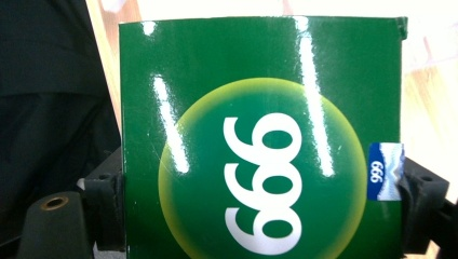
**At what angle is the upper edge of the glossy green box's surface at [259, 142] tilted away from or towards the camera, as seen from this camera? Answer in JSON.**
{"direction": "towards", "degrees": 7}

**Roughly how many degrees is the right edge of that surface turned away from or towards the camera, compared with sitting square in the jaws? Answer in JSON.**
{"direction": "towards", "degrees": 2}

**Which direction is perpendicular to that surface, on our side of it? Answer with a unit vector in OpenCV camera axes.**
(-0.02, 0.06, -1.00)

